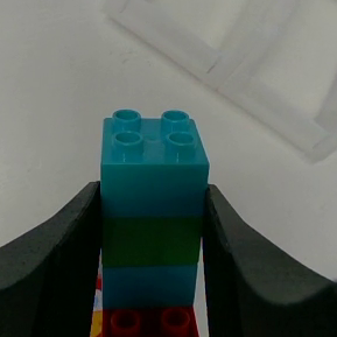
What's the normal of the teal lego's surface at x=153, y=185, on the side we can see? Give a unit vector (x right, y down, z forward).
x=0.08, y=0.49, z=-0.87
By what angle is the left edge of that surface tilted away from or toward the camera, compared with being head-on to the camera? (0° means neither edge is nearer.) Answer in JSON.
{"direction": "toward", "degrees": 4}
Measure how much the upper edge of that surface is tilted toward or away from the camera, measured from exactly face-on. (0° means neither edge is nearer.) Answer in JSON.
{"direction": "toward", "degrees": 32}
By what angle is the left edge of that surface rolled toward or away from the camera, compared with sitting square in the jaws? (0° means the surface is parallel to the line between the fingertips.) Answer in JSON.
{"direction": "toward", "degrees": 6}
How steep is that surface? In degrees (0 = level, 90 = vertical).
36 deg
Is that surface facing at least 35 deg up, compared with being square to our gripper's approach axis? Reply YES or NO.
NO
